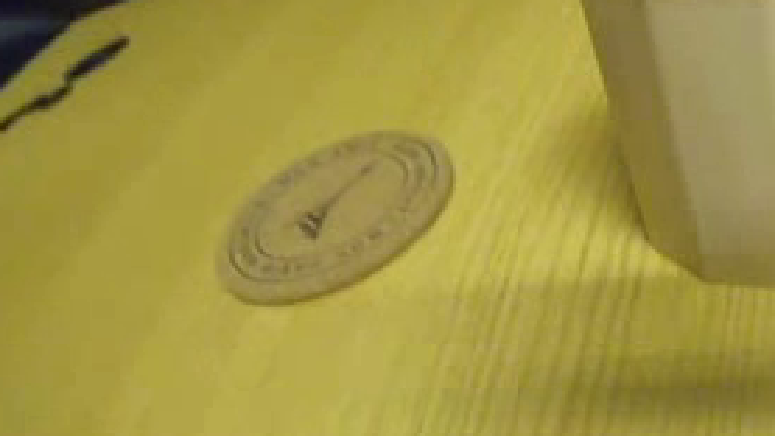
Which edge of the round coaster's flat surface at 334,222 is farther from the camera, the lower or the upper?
Upper

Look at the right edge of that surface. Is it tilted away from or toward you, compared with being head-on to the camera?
Toward

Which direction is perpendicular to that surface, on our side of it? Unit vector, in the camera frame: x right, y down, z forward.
x=-0.42, y=-0.72, z=-0.56

